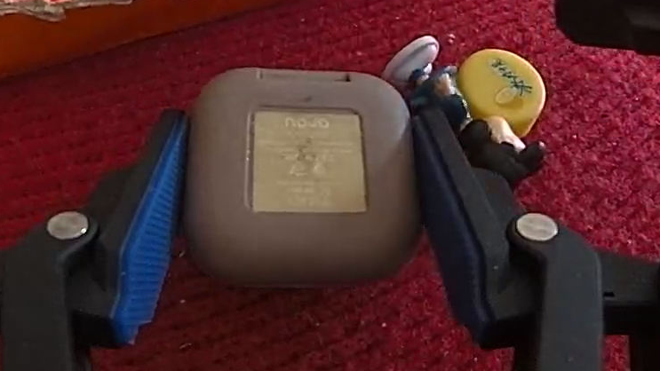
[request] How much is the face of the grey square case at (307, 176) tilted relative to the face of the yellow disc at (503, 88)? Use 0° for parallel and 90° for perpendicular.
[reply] 6°
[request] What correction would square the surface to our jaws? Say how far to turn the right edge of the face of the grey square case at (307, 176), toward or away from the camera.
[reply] turn it 3° toward the camera
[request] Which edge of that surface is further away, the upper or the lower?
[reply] the upper edge
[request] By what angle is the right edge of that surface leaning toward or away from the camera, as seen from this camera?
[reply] 5° away from the camera
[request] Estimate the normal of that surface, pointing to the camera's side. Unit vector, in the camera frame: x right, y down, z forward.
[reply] x=0.11, y=-0.32, z=-0.94
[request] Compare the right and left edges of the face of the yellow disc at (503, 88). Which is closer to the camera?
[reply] the left edge
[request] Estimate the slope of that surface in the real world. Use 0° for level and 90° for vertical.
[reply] 1°
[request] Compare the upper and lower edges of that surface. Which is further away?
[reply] the upper edge
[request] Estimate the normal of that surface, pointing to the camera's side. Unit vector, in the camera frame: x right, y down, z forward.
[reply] x=0.15, y=-0.41, z=-0.90
